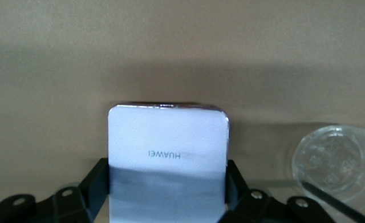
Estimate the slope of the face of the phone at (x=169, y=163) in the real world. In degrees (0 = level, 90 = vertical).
10°
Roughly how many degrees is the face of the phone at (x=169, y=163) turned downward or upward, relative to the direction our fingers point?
up by 4°
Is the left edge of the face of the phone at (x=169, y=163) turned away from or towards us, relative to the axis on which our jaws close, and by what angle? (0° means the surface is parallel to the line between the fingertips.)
away by 5°
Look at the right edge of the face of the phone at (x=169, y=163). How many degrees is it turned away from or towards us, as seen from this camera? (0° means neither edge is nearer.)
towards by 9°
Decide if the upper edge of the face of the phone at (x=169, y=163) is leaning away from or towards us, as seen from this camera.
towards
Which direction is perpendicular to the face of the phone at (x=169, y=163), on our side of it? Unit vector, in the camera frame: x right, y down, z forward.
x=-0.09, y=0.15, z=-0.98
